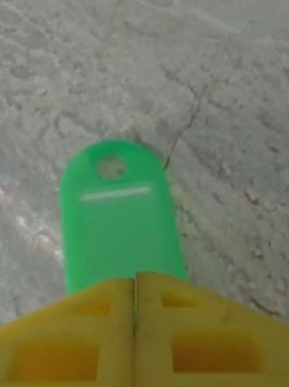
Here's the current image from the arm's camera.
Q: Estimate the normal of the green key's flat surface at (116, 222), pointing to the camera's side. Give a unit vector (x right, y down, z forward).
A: (-0.14, -0.20, -0.97)
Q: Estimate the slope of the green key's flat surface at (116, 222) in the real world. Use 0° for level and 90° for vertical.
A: 20°
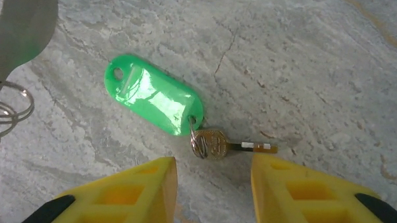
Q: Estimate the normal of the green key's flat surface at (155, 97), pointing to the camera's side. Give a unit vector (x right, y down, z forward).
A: (-0.28, 0.23, -0.93)
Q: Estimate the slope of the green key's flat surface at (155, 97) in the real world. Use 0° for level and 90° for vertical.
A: 3°
